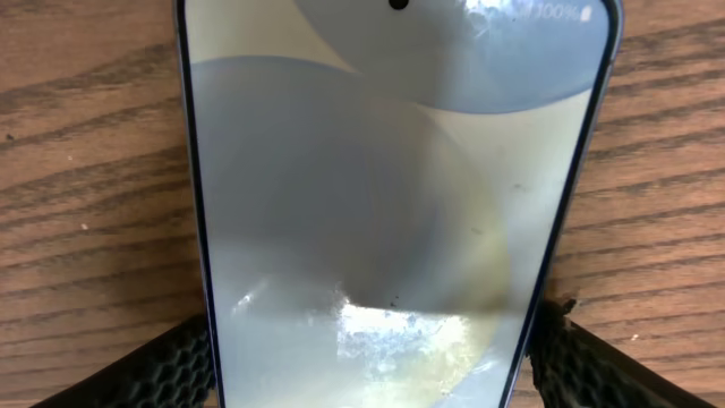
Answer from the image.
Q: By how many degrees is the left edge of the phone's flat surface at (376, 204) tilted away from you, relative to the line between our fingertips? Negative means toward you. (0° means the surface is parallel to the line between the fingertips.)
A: 1
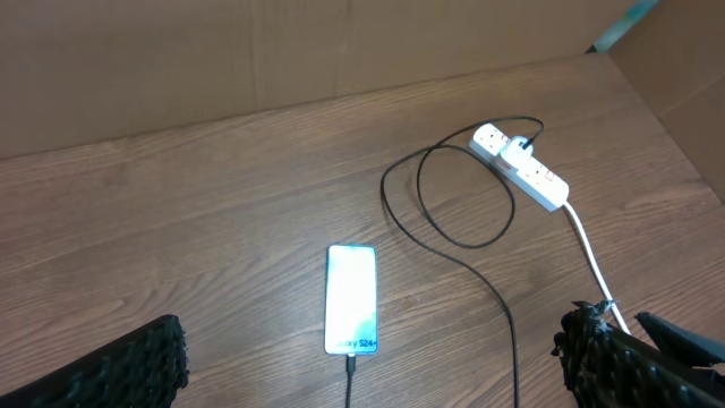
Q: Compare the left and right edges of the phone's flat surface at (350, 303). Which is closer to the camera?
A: left
